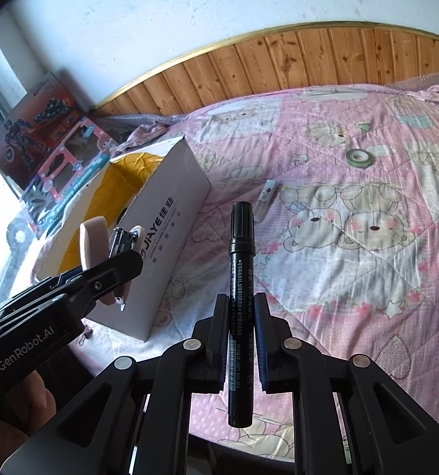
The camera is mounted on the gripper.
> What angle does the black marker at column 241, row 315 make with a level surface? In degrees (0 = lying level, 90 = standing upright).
12 deg
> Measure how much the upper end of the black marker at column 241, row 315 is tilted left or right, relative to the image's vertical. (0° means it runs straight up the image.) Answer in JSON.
{"direction": "right", "degrees": 1}
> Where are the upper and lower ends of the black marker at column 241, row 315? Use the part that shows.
column 242, row 201 and column 239, row 427
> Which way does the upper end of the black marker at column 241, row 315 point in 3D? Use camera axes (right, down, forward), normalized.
x=0.05, y=-0.92, z=0.40
